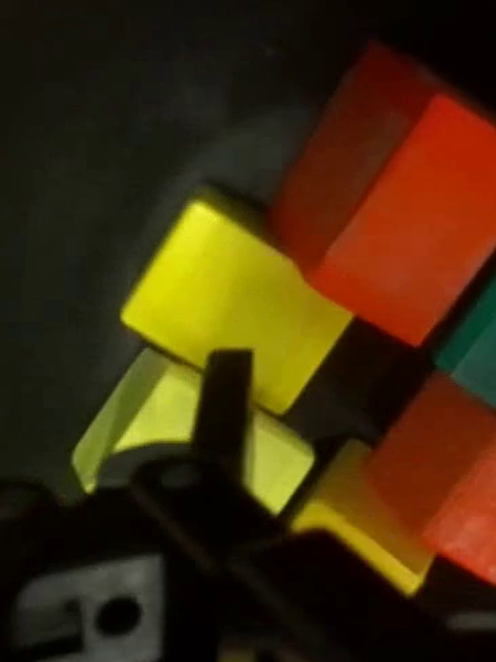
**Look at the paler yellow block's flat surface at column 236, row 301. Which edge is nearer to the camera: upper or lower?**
upper

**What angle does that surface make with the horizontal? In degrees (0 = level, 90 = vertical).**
1°

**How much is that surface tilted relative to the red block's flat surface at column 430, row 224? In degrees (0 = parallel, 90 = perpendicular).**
6°

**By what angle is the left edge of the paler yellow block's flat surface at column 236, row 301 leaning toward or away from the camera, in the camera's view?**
away by 3°

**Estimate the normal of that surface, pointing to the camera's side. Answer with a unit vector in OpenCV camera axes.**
(-0.04, 0.31, -0.95)

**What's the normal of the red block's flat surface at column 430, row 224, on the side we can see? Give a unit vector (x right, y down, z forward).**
(0.01, 0.40, -0.92)

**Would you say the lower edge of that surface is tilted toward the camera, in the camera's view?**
no

